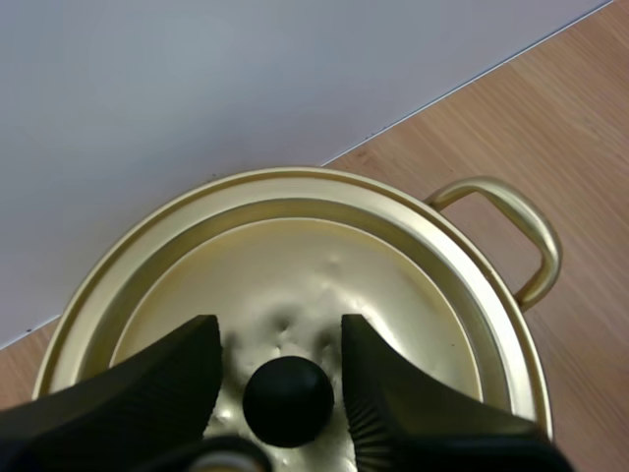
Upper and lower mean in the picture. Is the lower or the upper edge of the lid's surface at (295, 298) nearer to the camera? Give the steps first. Normal (right, down, forward): (0.01, -0.36, -0.93)
Result: The lower edge.
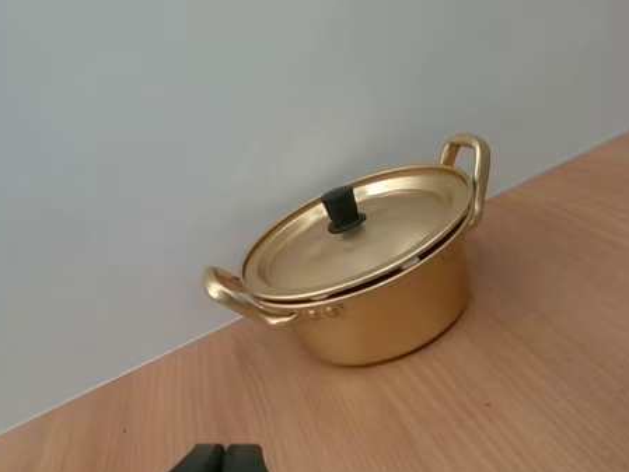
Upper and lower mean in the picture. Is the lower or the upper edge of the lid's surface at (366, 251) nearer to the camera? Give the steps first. Normal (right, down, forward): (-0.40, -0.85, -0.34)
Result: The lower edge.
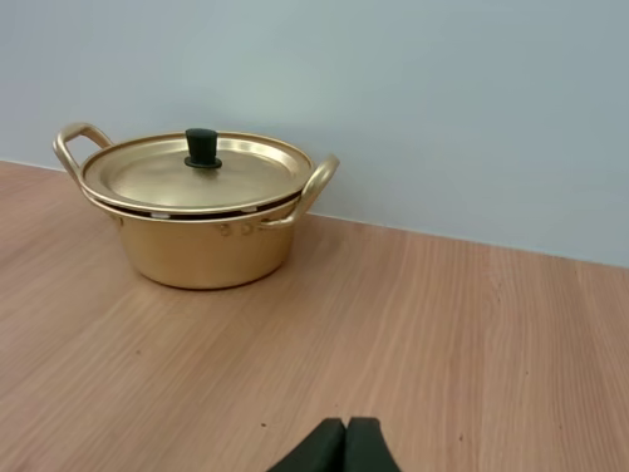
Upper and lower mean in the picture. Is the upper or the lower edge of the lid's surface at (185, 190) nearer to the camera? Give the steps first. Normal (right, down, forward): (0.00, -0.89, -0.45)
Result: The lower edge.
